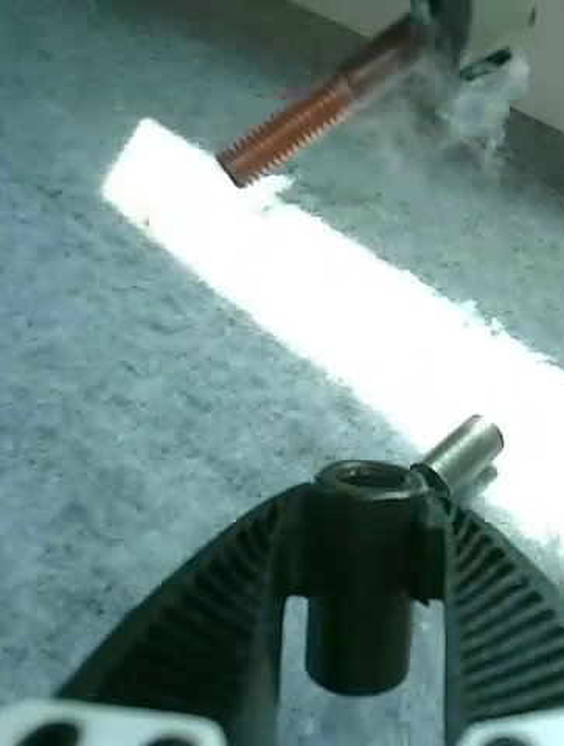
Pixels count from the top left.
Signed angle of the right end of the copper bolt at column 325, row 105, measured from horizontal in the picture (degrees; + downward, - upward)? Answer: -36
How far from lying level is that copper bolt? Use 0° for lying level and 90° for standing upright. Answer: 29 degrees.
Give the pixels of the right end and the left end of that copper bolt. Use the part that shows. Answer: column 426, row 31 and column 228, row 175
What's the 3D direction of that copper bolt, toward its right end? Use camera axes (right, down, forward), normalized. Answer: x=0.79, y=-0.61, z=-0.05
